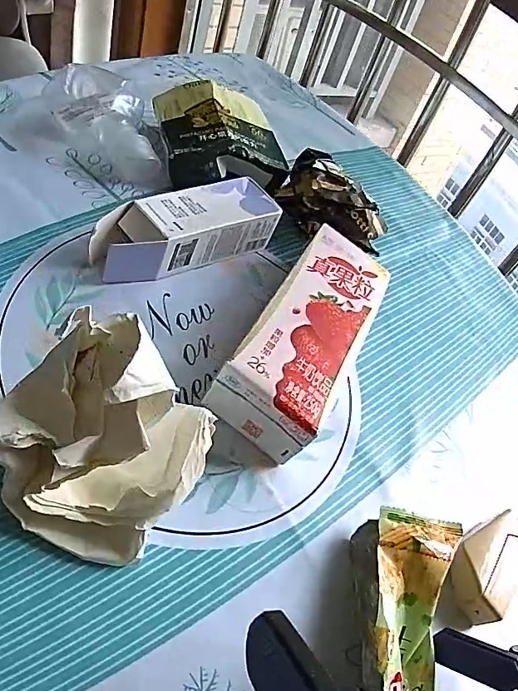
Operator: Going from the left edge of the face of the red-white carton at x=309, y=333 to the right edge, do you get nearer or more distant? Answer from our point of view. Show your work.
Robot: Normal (right, down, forward): (0.39, -0.53, -0.75)
Result: more distant
